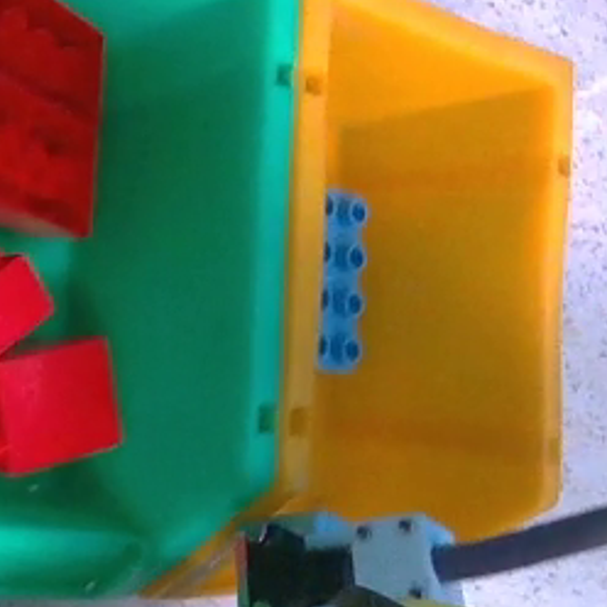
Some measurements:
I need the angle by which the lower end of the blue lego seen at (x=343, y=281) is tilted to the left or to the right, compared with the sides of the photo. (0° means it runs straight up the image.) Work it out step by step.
Ends: lower (x=340, y=373); upper (x=345, y=189)
Result: Left by 2°
